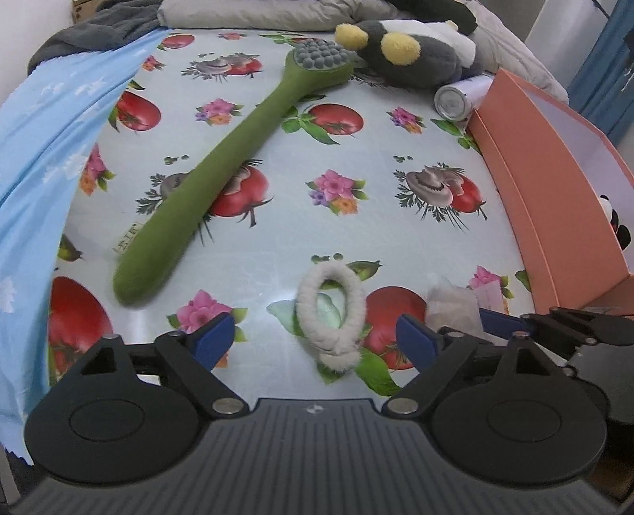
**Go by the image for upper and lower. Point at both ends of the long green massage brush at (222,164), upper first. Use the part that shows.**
(342,41) and (124,306)

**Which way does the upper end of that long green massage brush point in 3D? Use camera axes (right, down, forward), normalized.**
[0.34, -0.81, 0.48]

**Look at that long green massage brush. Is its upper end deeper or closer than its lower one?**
deeper

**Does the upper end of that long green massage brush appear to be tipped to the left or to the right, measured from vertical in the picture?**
right

